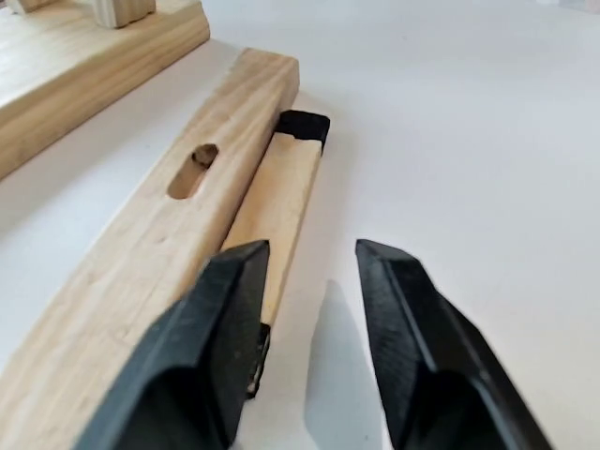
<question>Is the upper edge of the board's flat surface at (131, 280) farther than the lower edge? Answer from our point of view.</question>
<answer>Yep.</answer>
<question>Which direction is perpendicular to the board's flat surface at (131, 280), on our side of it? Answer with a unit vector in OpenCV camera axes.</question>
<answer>x=0.00, y=-0.58, z=-0.81</answer>
